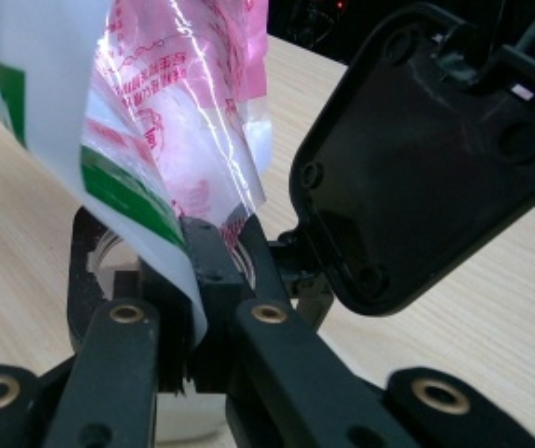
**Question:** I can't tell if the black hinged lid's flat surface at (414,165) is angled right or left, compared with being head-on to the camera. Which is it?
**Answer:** Left.

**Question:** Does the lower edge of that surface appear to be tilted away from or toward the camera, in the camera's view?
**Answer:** Toward.

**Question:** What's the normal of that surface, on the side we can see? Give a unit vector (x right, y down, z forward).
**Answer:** x=-0.87, y=-0.13, z=-0.48

